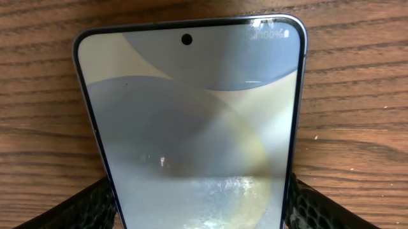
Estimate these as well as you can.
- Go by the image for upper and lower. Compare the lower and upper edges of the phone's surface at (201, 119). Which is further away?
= Lower.
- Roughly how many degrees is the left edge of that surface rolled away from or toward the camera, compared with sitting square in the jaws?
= 0°.
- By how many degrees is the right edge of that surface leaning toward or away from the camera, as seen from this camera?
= 2° toward.
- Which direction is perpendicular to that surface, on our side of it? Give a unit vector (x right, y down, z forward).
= x=-0.01, y=0.37, z=-0.93
